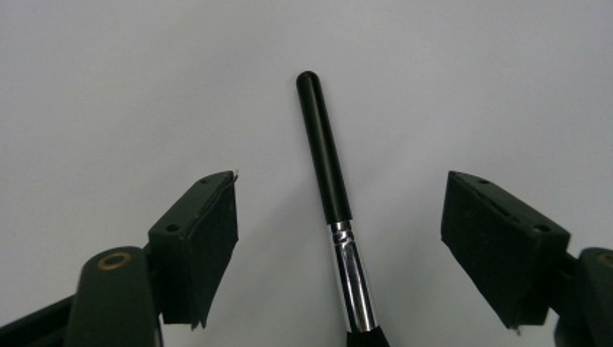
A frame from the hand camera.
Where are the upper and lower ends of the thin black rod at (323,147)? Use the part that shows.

(304,71) and (341,221)

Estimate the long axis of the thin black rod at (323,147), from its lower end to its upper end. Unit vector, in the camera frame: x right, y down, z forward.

(-0.22, -0.96, 0.19)

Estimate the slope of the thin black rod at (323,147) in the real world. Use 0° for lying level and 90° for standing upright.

1°

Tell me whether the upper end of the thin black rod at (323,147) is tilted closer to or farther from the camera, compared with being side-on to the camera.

Farther

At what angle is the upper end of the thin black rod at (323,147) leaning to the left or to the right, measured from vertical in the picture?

14° left

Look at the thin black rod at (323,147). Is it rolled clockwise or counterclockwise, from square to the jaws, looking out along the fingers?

CCW

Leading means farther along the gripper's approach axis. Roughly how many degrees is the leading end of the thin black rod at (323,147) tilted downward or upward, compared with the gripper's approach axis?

61° up

